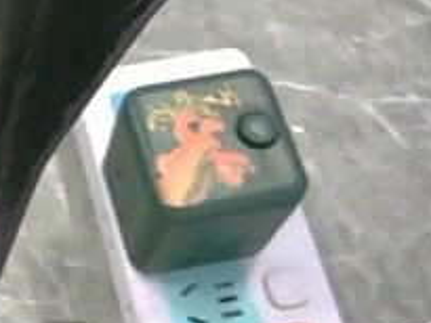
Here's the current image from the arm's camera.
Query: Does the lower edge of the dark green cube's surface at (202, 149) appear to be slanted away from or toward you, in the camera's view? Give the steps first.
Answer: Normal (right, down, forward): (0.25, -0.44, -0.86)
Result: toward
